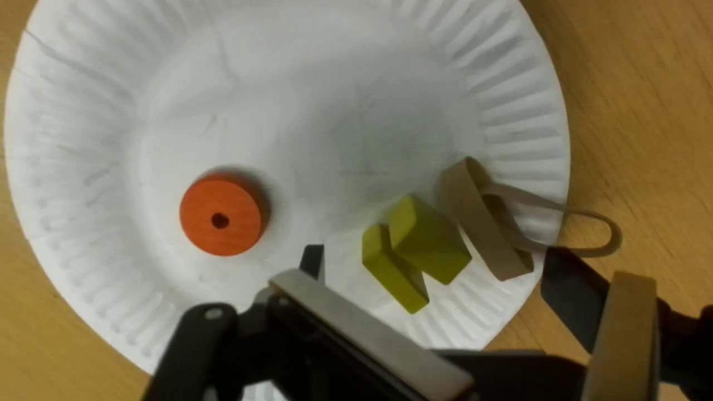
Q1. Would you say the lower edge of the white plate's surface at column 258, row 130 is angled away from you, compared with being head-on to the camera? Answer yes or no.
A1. Yes.

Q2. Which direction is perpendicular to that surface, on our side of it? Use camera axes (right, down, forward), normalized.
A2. (0.01, 0.31, -0.95)

